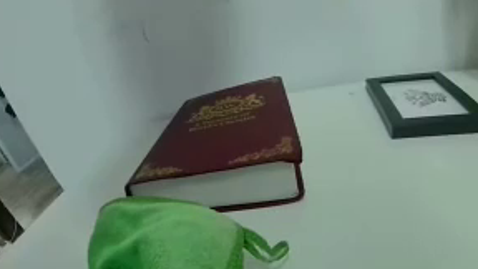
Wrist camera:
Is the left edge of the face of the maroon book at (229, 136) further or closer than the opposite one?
Further

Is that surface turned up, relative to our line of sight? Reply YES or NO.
YES

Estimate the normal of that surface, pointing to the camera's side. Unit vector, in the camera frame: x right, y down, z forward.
(-0.26, -0.86, -0.43)

